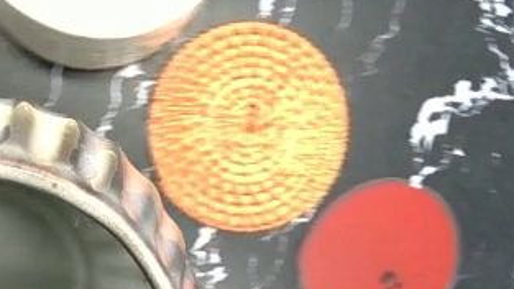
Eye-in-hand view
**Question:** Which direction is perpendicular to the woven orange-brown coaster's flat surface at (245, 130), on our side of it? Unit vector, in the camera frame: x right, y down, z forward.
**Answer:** [0.26, 0.04, -0.97]

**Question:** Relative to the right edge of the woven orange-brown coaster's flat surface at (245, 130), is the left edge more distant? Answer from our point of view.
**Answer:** No

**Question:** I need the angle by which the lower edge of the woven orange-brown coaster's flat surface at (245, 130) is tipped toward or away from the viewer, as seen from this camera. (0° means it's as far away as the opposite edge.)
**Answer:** Away by 1°

